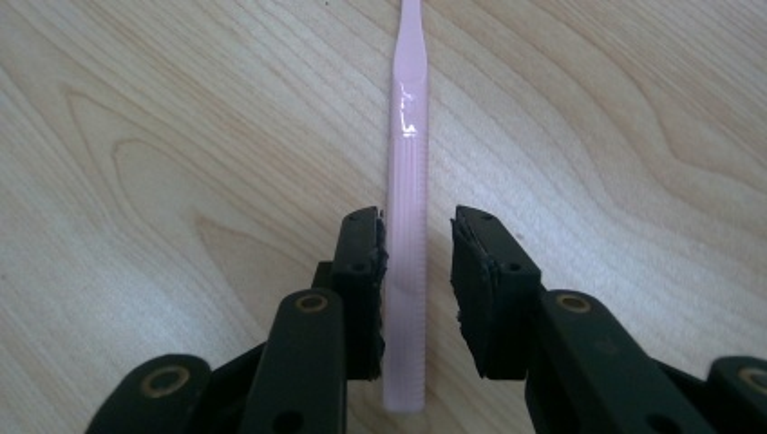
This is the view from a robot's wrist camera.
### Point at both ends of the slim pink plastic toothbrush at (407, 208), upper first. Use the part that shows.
(411, 0) and (403, 411)

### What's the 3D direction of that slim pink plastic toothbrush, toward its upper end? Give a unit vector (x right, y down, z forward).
[0.03, -0.99, 0.12]

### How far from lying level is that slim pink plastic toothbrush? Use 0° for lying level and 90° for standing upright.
1°

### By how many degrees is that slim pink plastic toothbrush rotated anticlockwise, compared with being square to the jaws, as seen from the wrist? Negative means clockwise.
-1

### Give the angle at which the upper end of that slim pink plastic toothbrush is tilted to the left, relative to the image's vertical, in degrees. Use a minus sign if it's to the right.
-1

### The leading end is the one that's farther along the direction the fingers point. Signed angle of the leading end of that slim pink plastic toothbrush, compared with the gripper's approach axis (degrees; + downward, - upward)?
-66

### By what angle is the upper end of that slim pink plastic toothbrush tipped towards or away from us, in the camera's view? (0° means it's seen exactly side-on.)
away by 11°

